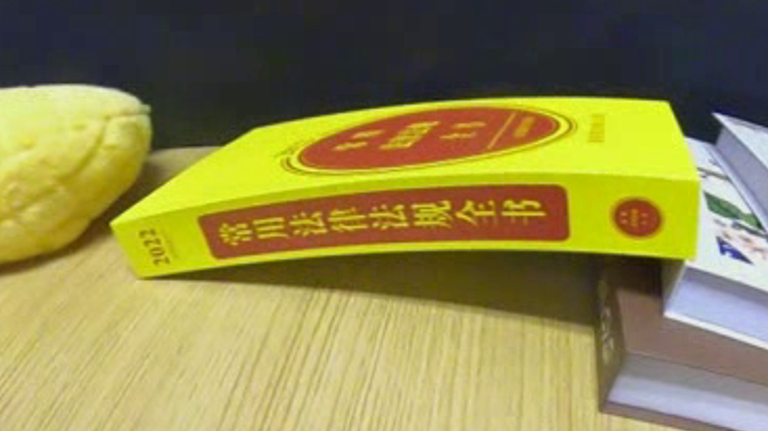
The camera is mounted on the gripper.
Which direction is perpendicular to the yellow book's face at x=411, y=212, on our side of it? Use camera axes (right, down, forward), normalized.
(-0.32, 0.27, -0.91)

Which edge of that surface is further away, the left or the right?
the left edge

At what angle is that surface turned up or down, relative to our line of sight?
16° down

